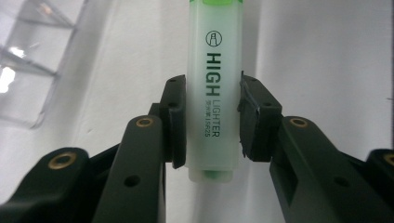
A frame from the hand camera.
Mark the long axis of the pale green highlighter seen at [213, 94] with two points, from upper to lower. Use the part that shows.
[212, 0] and [213, 182]
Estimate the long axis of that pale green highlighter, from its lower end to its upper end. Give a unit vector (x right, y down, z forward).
[0.00, -1.00, 0.00]
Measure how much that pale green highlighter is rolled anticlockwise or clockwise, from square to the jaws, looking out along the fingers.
0°
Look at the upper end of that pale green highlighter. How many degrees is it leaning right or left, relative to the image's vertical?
0°
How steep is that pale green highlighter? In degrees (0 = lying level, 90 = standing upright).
12°
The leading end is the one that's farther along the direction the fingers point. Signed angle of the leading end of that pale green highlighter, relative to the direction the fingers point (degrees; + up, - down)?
73
